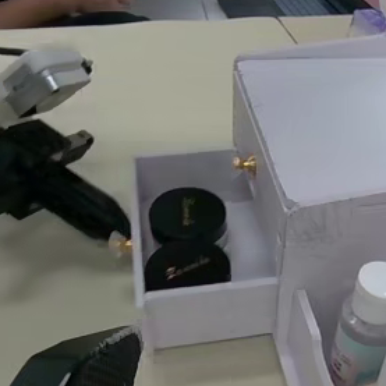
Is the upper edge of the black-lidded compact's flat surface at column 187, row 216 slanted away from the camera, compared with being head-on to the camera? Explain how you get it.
Normal (right, down, forward): [-0.02, -0.77, -0.64]
Result: yep

